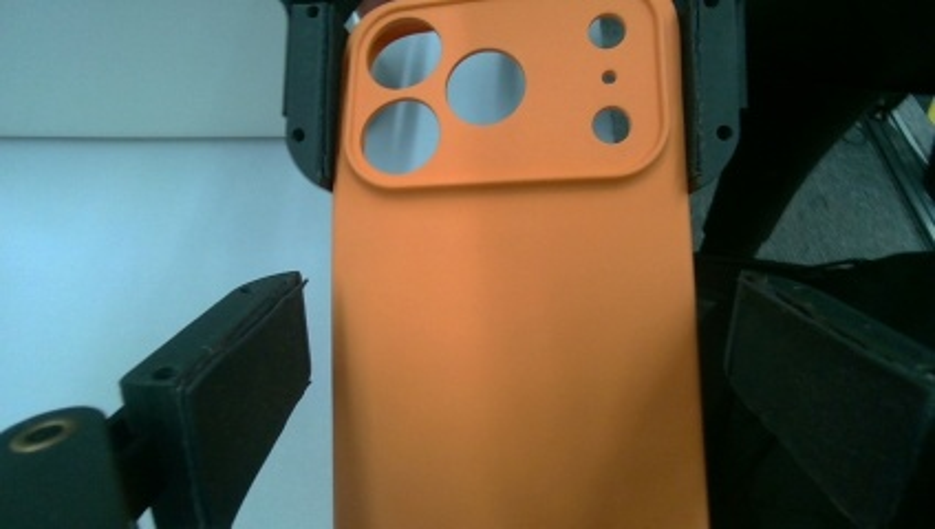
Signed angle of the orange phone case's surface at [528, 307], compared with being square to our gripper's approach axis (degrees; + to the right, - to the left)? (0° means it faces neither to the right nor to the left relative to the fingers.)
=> -4
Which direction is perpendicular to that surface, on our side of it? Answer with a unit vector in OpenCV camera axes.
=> (-0.06, -0.12, -0.99)
